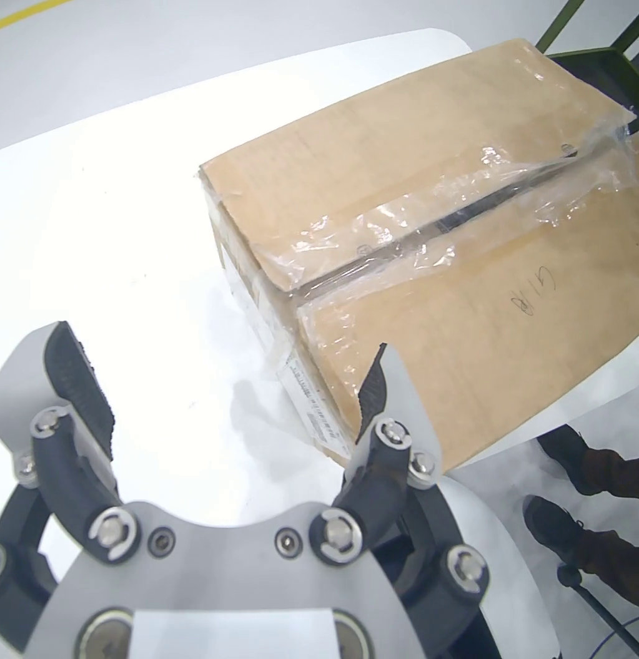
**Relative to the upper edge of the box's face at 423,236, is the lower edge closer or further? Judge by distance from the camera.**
closer

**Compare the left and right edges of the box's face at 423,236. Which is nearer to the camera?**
left

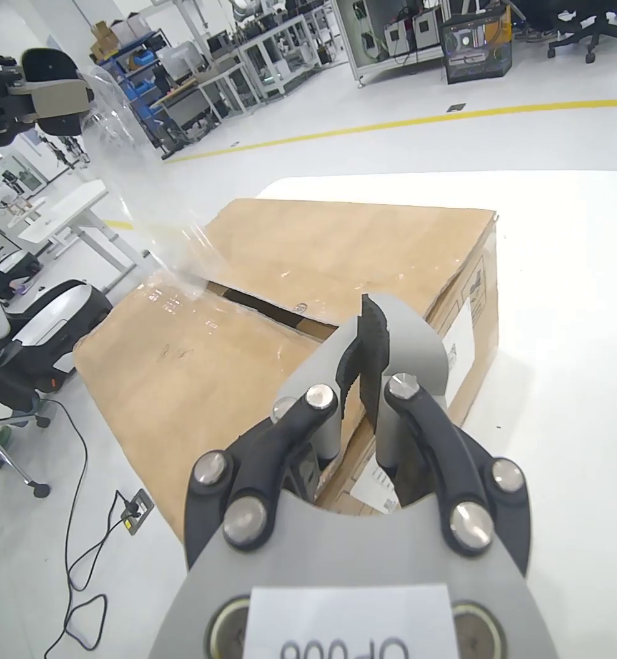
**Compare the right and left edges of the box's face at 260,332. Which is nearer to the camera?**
right

